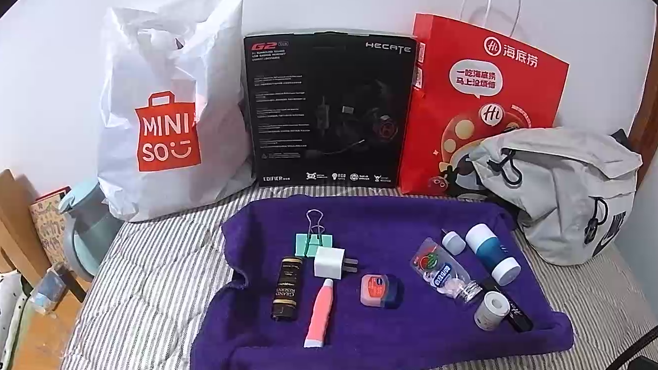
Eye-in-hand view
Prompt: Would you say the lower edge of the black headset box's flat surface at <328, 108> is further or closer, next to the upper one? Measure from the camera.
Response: further

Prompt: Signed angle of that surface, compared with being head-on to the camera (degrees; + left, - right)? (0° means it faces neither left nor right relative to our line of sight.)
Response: 0

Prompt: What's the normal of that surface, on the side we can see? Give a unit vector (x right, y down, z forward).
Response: [0.01, 0.52, -0.85]

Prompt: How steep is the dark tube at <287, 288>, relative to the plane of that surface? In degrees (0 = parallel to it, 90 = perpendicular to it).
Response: 85 degrees

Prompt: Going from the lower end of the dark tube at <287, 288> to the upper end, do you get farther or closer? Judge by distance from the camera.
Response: farther

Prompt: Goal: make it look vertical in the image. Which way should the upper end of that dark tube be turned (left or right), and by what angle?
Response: turn it 11 degrees left

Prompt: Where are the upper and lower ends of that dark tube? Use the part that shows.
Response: <293, 255> and <281, 321>

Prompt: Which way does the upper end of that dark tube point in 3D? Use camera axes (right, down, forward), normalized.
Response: [0.07, -0.54, 0.84]

